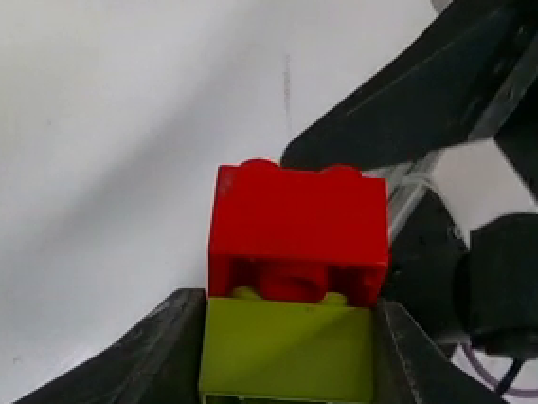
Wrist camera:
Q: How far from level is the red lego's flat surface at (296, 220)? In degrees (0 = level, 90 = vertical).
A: 44 degrees
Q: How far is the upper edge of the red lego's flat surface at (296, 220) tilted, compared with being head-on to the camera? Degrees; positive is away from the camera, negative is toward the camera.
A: 32
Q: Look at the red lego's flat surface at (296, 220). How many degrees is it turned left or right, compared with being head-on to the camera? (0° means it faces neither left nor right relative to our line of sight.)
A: right by 5 degrees
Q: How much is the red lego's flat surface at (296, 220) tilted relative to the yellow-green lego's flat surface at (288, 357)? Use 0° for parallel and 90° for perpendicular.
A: 14 degrees
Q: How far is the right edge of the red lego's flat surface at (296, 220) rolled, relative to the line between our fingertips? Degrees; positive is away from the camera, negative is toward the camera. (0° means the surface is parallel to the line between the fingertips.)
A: 6
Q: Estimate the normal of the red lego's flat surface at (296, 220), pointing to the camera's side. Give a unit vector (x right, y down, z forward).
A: x=0.04, y=-0.55, z=-0.83
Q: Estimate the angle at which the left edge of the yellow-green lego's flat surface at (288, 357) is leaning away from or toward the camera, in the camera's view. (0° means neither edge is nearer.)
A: toward by 3 degrees
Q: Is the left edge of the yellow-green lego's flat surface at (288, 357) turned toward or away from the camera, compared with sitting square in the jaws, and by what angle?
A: toward by 5 degrees
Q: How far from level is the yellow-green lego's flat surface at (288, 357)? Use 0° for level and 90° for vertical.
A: 42 degrees
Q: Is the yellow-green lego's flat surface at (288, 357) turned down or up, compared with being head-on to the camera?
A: up
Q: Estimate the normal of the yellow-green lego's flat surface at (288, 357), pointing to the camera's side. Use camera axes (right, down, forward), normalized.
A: x=0.03, y=-0.34, z=-0.94
